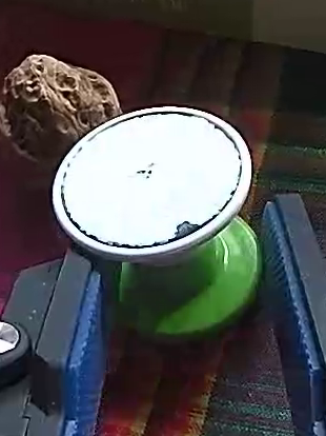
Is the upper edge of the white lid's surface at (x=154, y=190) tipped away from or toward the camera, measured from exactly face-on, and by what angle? Away from the camera by 39°
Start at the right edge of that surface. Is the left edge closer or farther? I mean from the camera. Farther
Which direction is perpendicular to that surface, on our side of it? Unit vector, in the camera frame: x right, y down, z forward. (-0.19, -0.59, -0.79)
